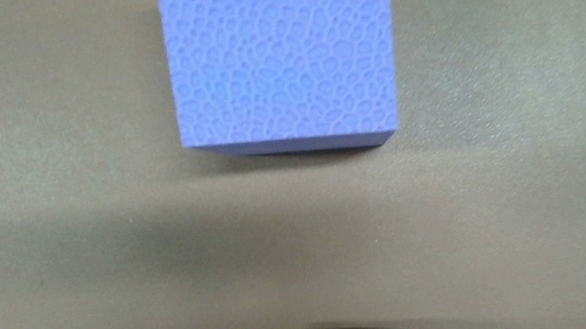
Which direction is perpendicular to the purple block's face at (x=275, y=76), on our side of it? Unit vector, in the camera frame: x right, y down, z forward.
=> x=-0.14, y=-0.05, z=-0.99
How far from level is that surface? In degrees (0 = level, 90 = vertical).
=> 2 deg
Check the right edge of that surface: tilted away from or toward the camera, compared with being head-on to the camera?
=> toward
